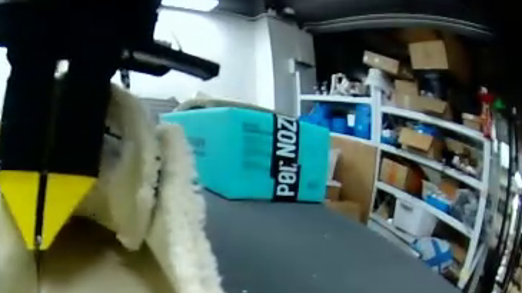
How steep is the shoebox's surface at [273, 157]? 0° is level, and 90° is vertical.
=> 90°
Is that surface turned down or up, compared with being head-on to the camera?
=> down
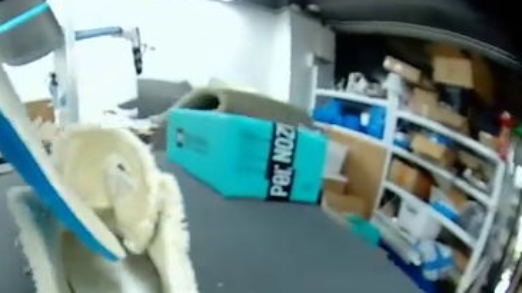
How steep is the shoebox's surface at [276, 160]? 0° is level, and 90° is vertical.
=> 89°
